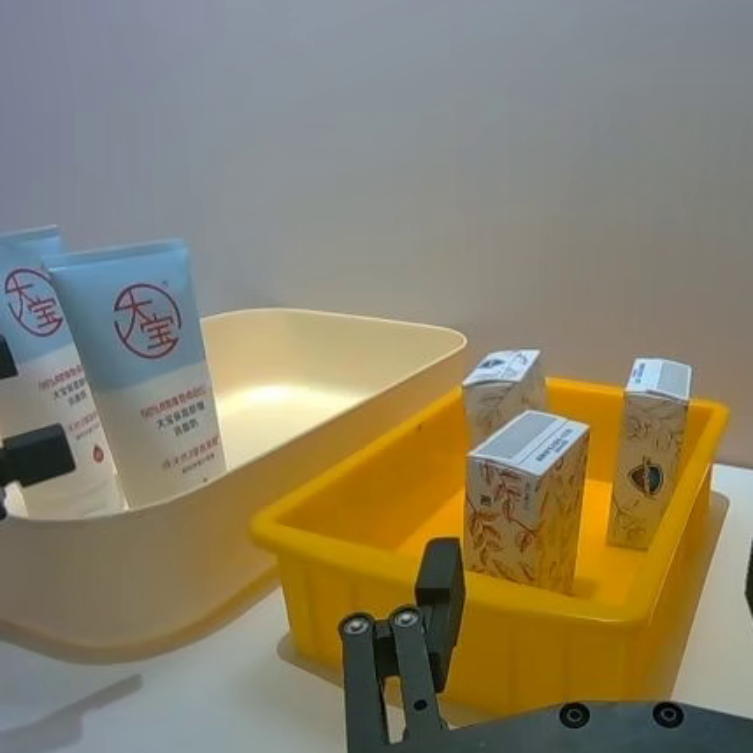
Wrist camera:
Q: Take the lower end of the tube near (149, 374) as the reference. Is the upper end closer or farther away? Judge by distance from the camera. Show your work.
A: Ends: upper (116, 245); lower (181, 495)
Axis, lower to upper (right, down, forward): [-0.09, -0.92, -0.38]
Result: Closer
